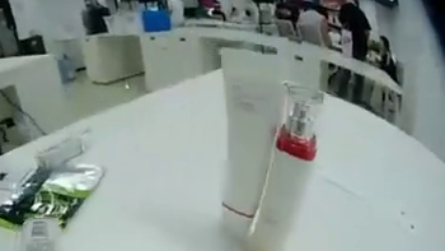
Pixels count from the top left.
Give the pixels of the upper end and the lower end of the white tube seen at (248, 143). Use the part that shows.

(245, 49) and (235, 236)

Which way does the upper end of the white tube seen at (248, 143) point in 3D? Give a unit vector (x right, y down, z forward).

[0.02, -0.95, -0.30]

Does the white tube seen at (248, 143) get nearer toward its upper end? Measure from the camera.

yes

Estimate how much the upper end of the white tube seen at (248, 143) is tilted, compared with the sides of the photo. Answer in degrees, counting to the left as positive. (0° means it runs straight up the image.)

-3

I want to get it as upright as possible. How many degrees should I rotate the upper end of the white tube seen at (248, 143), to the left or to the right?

turn it 5 degrees right

